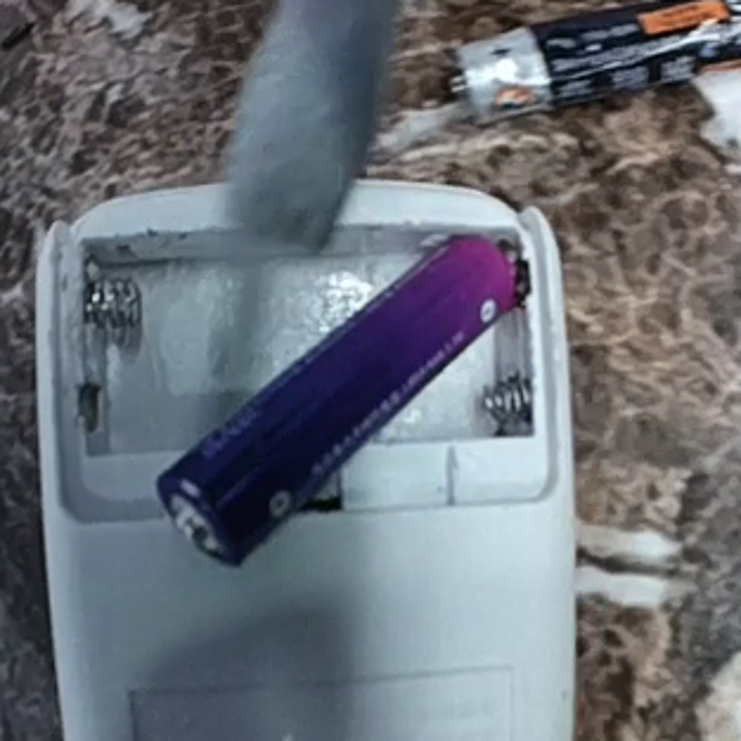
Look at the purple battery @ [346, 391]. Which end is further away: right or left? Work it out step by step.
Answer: Ends: left [185, 534]; right [509, 250]
Axis, right to left (right, down, forward): (-0.66, 0.58, -0.48)
Result: right
